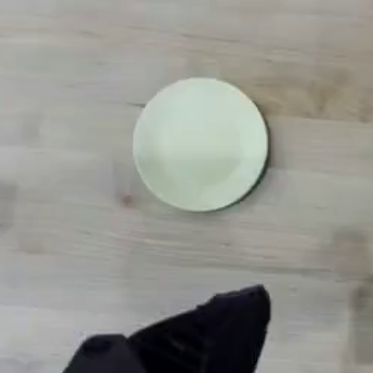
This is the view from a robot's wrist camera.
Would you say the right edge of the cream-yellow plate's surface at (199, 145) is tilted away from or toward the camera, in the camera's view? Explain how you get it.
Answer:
Normal (right, down, forward): [-0.36, -0.14, -0.92]
Result: toward
